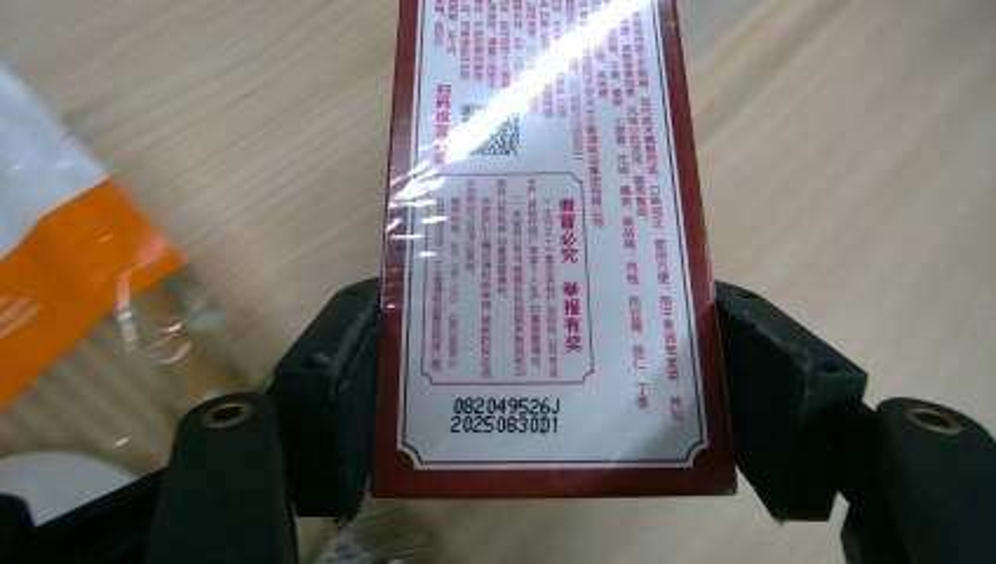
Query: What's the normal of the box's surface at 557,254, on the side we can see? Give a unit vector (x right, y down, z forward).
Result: x=-0.01, y=-0.27, z=-0.96
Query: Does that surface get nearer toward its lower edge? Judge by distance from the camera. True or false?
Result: True
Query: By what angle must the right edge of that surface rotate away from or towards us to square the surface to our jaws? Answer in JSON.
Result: {"turn": "away", "degrees": 1}
